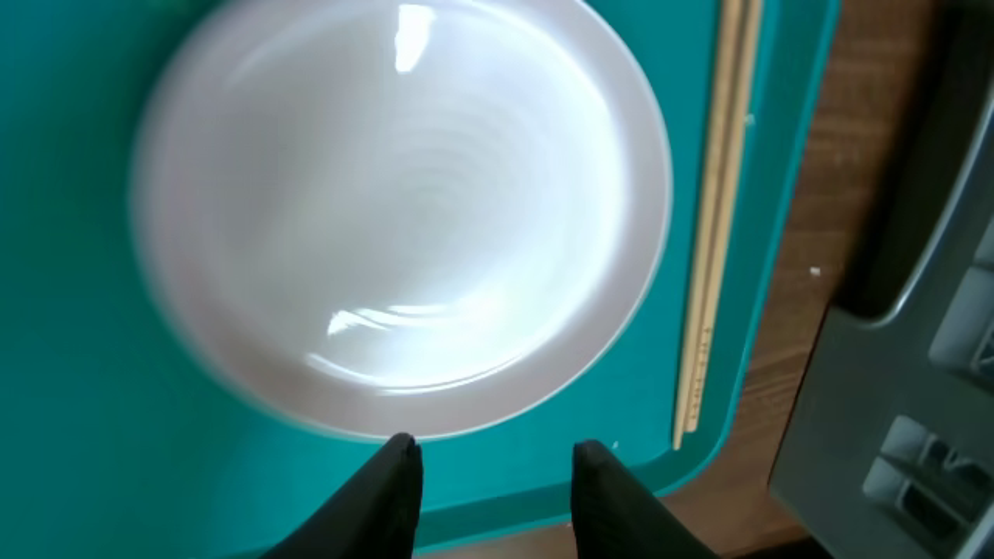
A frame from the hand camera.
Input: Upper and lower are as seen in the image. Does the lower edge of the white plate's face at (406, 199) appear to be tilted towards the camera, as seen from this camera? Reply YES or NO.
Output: NO
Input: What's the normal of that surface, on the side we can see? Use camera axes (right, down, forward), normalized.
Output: [0.23, 0.45, -0.86]
